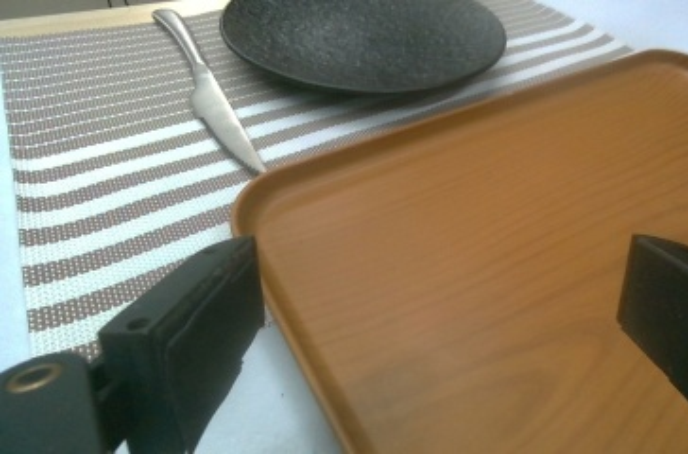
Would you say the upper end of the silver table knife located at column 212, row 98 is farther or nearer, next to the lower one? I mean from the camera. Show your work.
Ends: upper column 167, row 6; lower column 250, row 177
Axis, lower to upper (right, down, forward): (-0.42, -0.69, 0.59)
Result: farther

